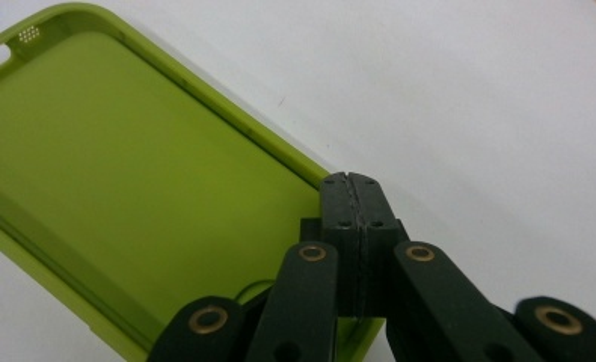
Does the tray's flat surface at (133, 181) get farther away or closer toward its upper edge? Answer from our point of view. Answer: Farther away.
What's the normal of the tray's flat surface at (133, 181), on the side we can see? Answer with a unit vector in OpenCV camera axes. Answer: [0.14, -0.32, -0.94]
